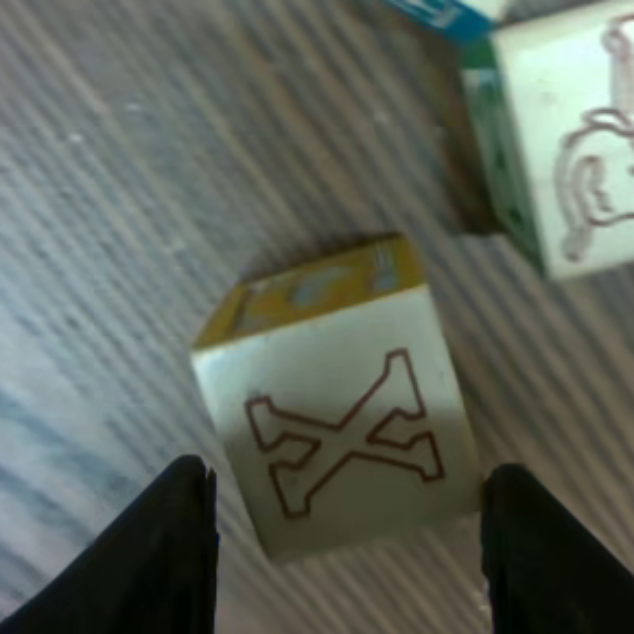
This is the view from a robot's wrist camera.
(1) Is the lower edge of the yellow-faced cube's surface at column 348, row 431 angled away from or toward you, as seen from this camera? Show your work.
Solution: Normal (right, down, forward): (-0.09, 0.23, -0.97)
Result: Away from me.
